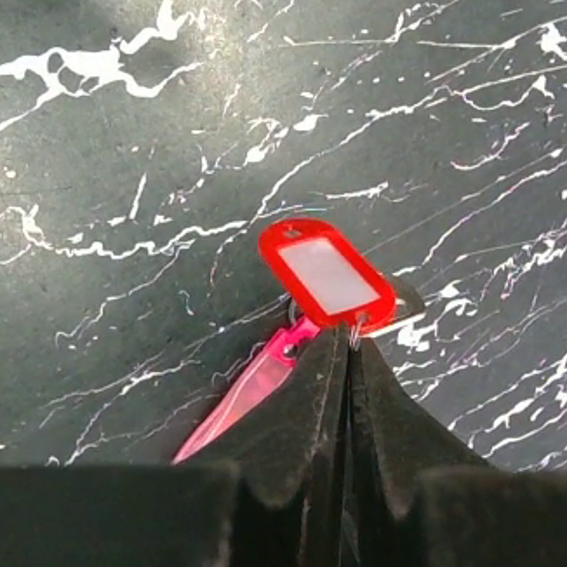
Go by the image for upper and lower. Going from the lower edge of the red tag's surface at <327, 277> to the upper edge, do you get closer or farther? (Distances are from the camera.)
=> farther
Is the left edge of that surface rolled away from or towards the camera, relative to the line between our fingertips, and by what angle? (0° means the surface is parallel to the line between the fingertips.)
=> away by 2 degrees
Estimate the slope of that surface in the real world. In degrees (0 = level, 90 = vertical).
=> 85 degrees
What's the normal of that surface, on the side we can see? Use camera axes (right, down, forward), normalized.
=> x=-0.10, y=-0.71, z=-0.70
